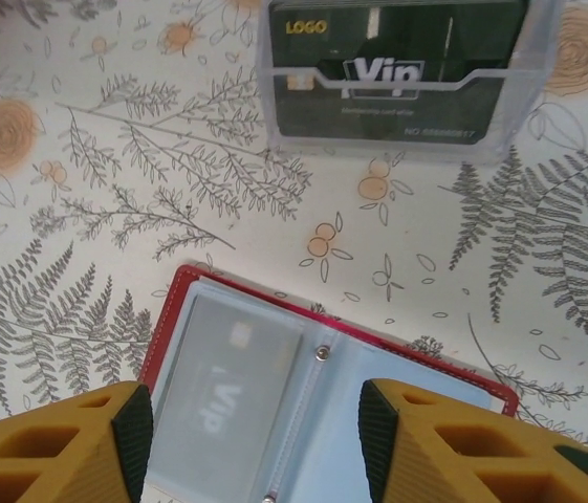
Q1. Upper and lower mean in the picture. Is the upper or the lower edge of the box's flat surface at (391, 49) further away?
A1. lower

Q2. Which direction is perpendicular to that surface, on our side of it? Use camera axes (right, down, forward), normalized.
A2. (-0.18, 0.66, -0.73)

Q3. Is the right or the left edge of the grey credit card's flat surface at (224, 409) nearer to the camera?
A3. right

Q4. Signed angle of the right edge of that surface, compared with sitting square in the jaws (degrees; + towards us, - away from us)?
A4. 11

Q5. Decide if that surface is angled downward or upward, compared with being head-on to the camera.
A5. down

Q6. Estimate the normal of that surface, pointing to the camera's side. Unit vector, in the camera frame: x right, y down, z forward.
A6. (-0.09, 0.11, -0.99)

